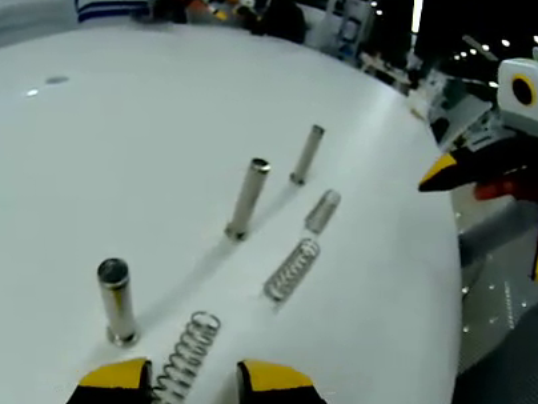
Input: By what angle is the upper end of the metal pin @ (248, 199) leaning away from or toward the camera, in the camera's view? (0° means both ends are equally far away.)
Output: 38 deg toward the camera.
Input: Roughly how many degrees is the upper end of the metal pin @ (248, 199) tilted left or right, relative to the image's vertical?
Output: 20 deg right.
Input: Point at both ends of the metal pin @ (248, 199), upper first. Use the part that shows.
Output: (262, 159) and (233, 239)
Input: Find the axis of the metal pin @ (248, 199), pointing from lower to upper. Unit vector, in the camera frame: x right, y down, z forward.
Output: [0.33, -0.74, -0.59]
